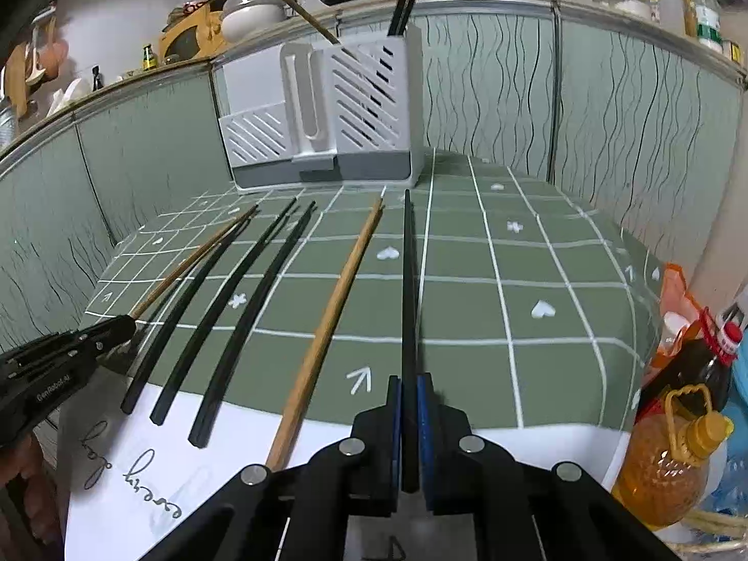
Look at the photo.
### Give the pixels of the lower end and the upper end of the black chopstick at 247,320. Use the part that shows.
195,446 and 315,202

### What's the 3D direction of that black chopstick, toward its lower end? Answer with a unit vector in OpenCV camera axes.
(-0.12, 0.63, -0.77)

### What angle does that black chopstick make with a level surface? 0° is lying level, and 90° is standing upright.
0°

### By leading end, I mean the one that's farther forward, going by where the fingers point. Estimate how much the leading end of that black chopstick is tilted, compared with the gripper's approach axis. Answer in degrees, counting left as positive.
-3

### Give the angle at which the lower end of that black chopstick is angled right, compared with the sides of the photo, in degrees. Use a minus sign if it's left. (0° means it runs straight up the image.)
-26

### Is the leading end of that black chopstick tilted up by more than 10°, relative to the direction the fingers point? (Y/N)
Y

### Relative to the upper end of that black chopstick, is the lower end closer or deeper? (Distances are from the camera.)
closer

